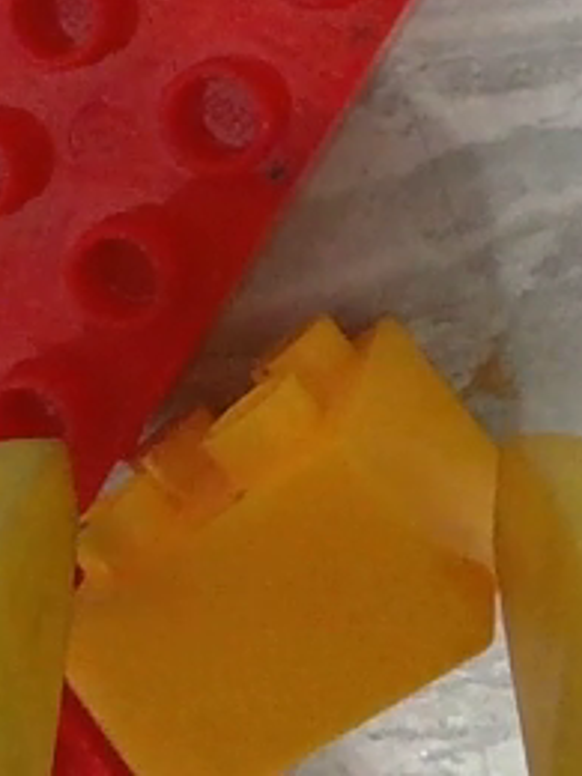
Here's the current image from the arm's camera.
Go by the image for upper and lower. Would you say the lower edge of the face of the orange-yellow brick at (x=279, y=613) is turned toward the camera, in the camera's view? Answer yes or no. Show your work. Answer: Normal (right, down, forward): x=-0.06, y=0.51, z=-0.86
Result: No.
